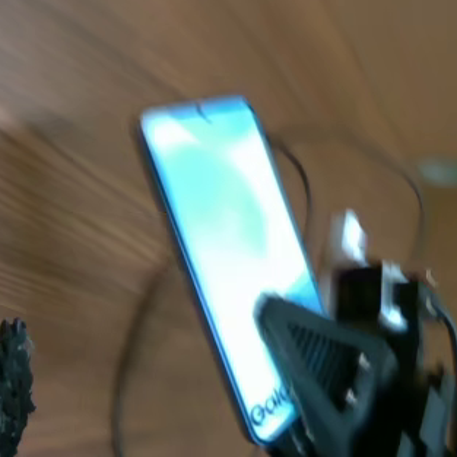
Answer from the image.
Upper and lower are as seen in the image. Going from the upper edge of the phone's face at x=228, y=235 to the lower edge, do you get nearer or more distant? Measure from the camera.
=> nearer
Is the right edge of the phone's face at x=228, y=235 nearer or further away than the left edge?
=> further away
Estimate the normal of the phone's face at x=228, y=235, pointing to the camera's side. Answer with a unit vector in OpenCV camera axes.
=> (0.62, -0.21, -0.75)
